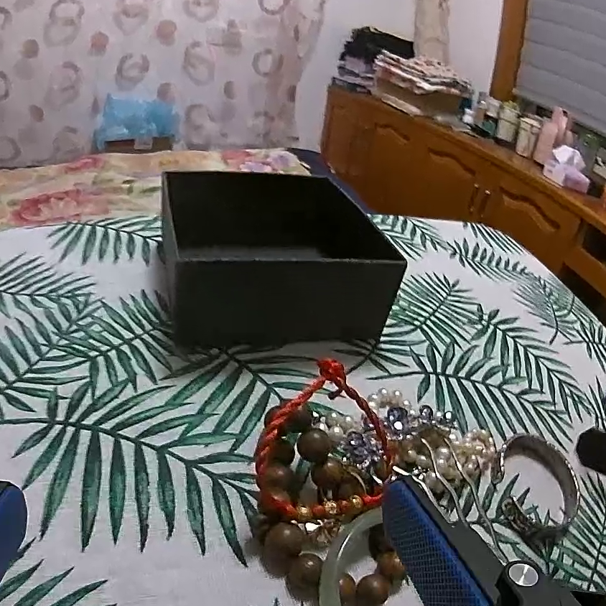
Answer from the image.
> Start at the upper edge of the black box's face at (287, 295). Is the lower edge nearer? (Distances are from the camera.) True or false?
false
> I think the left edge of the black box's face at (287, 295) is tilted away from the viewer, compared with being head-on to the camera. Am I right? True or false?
false
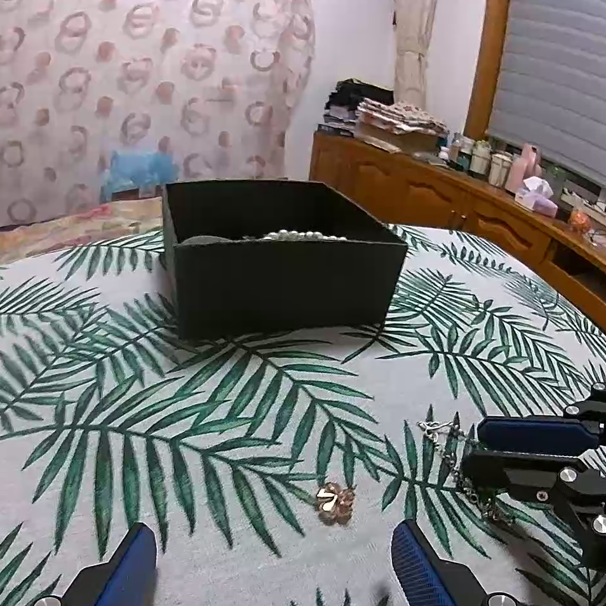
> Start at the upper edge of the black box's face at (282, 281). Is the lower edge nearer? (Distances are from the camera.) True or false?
false
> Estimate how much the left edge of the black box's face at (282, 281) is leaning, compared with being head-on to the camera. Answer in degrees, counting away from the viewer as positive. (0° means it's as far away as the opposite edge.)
-21
